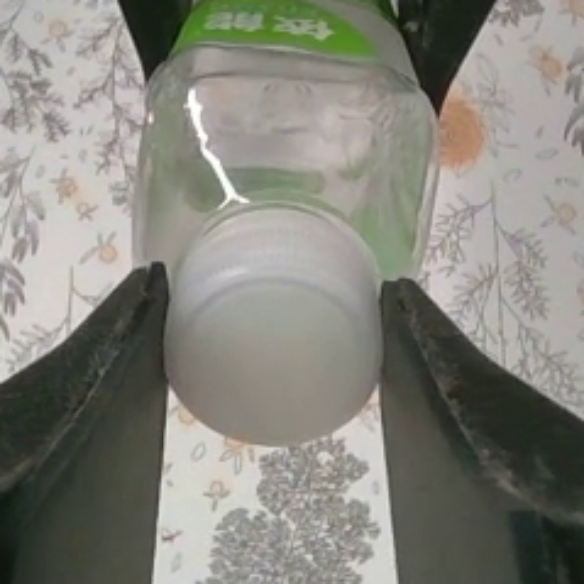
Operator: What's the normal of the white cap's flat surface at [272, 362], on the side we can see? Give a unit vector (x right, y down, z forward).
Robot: (0.04, 0.43, -0.90)
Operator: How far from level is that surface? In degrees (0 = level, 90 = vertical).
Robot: 44°
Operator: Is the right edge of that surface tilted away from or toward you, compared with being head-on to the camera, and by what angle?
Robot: Away by 1°
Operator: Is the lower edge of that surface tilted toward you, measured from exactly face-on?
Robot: Nope
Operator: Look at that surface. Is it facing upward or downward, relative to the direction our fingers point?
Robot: Up
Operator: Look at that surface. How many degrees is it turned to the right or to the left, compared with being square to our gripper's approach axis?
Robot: Right by 2°
